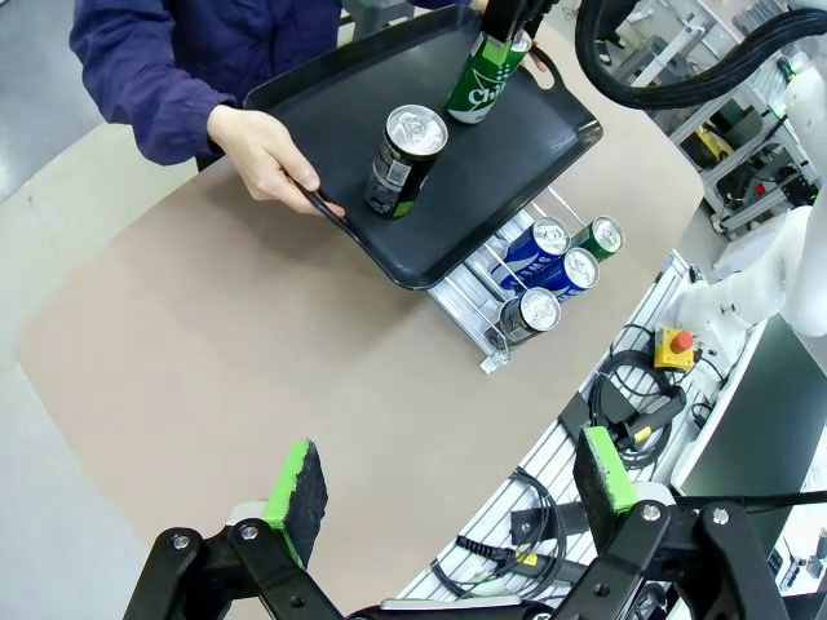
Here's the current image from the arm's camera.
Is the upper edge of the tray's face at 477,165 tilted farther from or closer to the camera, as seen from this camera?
farther

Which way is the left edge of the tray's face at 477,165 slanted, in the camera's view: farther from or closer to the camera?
closer

